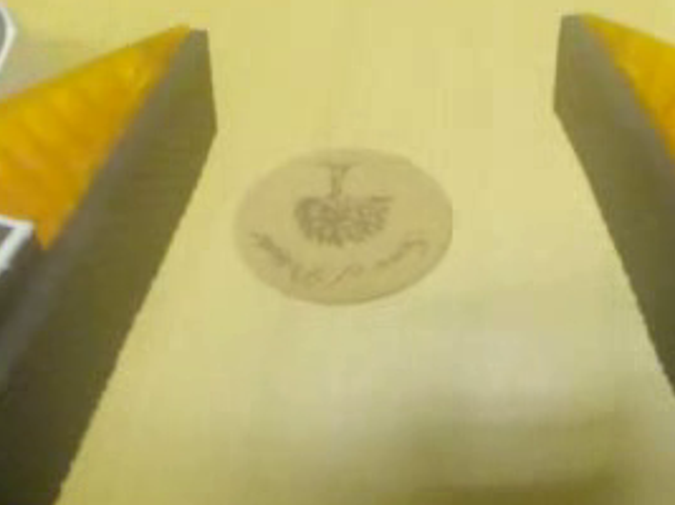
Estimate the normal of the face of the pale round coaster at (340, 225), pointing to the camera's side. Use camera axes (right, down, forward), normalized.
[-0.21, -0.27, -0.94]
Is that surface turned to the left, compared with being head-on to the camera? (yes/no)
yes
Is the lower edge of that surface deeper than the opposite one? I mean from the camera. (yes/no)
no
